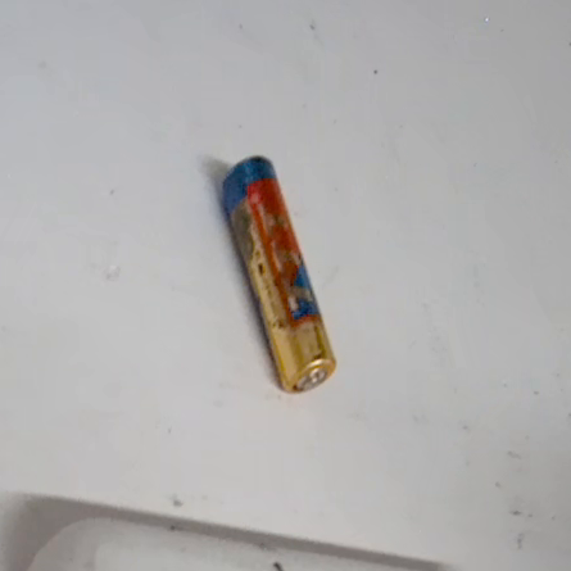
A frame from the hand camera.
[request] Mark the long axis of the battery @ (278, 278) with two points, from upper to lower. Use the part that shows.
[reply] (243, 160) and (310, 388)
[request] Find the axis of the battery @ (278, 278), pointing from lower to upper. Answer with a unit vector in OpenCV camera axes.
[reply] (-0.33, -0.83, 0.45)
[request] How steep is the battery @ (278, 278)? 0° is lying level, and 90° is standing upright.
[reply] 1°.
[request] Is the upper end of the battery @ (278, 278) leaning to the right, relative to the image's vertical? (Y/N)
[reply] N
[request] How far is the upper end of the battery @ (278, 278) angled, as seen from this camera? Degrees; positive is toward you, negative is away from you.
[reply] -27
